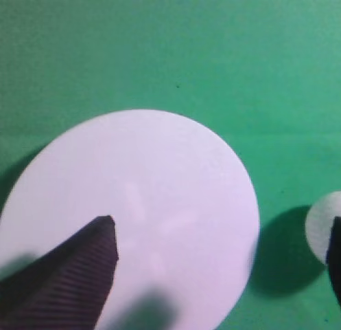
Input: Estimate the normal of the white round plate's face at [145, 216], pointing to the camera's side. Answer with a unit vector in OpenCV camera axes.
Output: [0.17, -0.01, -0.99]
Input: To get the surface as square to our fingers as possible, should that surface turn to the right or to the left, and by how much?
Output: turn it 20° to the left
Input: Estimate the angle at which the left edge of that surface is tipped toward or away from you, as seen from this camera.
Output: 6° toward me
